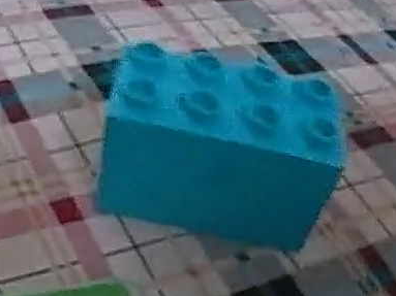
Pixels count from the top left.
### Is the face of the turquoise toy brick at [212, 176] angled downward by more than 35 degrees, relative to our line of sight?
yes

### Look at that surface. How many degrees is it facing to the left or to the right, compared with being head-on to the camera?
to the left by 4 degrees

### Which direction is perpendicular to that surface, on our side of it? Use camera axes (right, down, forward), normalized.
x=-0.06, y=0.67, z=-0.74

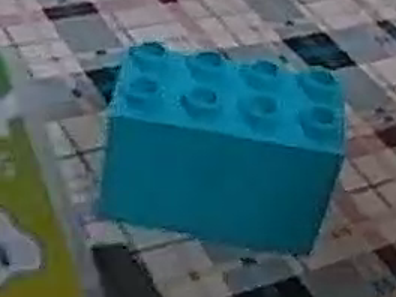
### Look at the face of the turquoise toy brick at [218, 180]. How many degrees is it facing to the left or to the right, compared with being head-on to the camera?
to the left by 6 degrees

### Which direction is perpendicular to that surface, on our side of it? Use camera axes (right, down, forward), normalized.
x=-0.09, y=0.61, z=-0.78

